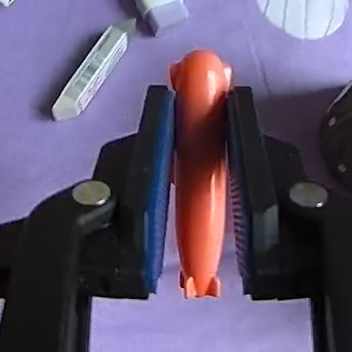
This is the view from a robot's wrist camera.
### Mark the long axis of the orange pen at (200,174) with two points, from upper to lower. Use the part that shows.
(200,49) and (199,298)

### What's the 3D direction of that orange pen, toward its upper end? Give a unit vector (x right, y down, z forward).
[0.01, -0.99, -0.14]

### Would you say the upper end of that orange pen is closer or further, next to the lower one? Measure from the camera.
closer

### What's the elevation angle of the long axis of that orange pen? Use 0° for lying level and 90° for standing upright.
20 degrees

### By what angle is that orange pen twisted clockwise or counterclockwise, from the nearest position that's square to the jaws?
0 degrees

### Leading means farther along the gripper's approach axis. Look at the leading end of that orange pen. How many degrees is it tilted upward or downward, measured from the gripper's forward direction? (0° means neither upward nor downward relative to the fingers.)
59 degrees up

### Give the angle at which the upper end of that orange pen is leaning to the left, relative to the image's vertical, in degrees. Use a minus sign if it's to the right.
0

